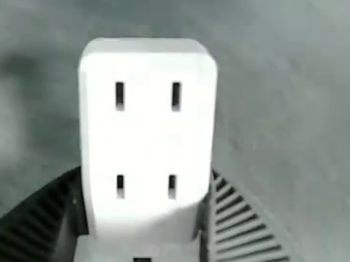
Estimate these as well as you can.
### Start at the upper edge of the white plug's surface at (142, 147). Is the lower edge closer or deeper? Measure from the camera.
Deeper

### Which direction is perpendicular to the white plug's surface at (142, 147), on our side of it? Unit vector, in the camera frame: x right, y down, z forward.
x=0.06, y=0.42, z=-0.91

